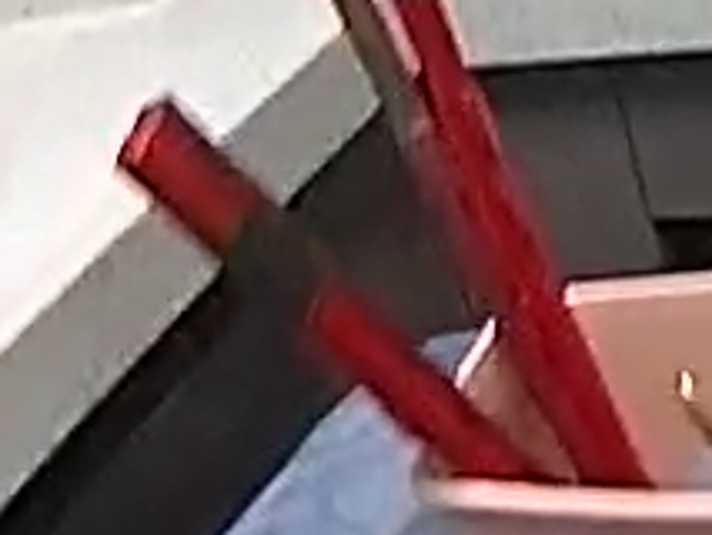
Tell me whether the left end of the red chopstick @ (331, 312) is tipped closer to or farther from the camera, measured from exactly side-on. Closer
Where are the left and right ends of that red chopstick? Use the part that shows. (135, 119) and (532, 500)
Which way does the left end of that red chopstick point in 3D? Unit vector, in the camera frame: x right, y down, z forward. [-0.61, -0.59, -0.53]
